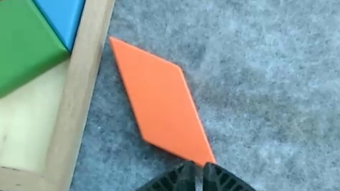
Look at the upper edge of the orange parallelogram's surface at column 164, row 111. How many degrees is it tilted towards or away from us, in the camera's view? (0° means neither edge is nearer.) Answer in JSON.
{"direction": "away", "degrees": 7}

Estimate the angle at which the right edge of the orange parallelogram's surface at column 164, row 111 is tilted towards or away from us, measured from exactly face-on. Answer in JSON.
{"direction": "towards", "degrees": 4}

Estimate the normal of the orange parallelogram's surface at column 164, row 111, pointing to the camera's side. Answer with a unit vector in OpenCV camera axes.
x=-0.06, y=-0.17, z=-0.98

